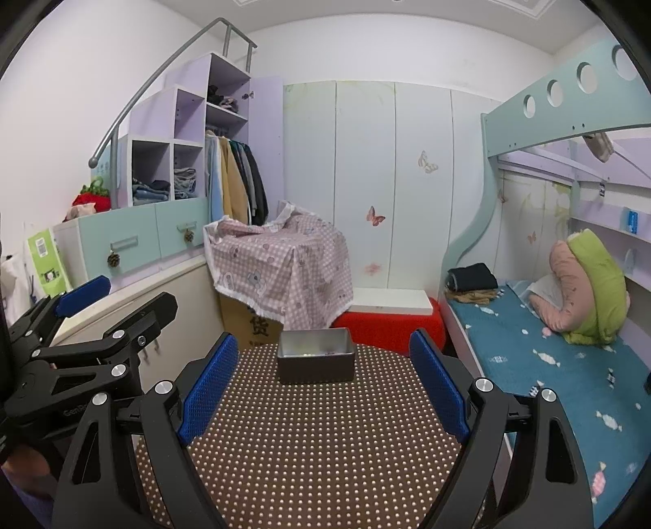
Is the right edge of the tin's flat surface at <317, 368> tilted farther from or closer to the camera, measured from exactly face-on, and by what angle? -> 5° farther.
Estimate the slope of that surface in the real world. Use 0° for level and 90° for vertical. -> 89°.
